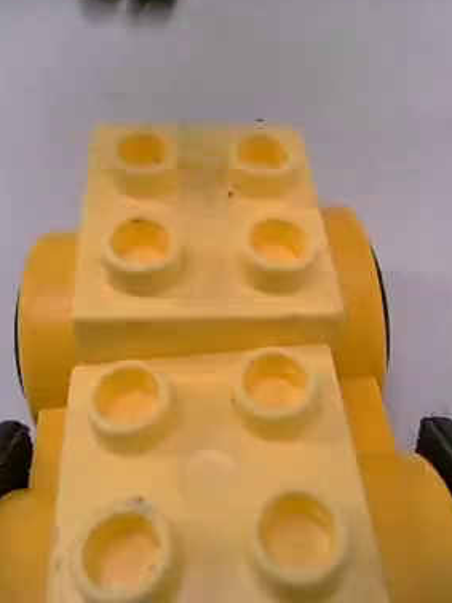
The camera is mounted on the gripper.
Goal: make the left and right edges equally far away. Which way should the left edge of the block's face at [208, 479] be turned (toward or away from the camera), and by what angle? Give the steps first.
Normal (right, down, forward): (-0.02, -0.65, -0.76)
Result: turn it toward the camera by 2°

